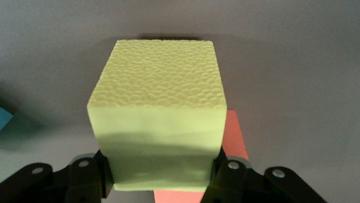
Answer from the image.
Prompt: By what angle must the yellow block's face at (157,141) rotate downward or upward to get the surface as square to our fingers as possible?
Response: Turn it upward by 26°

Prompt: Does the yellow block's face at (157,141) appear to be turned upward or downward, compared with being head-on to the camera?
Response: Downward

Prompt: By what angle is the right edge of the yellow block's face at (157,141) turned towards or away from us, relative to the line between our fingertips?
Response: Towards us by 1°

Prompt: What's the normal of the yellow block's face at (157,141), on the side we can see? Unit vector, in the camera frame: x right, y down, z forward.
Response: (-0.01, 0.65, -0.76)

